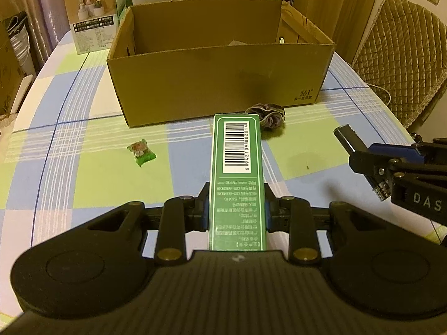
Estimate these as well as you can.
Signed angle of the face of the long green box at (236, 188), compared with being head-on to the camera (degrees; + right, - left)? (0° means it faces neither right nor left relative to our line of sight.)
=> 0
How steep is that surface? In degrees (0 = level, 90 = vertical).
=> 8°
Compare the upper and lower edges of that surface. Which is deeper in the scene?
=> Upper
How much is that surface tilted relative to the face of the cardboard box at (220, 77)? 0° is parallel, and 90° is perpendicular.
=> 87°
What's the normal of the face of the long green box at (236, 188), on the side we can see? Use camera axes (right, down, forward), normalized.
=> x=-0.05, y=-0.44, z=-0.90
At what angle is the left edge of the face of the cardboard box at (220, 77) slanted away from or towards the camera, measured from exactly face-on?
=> Towards by 15°
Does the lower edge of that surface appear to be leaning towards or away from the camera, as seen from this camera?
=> Away
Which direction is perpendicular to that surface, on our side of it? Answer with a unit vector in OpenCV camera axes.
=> x=0.22, y=0.84, z=-0.50
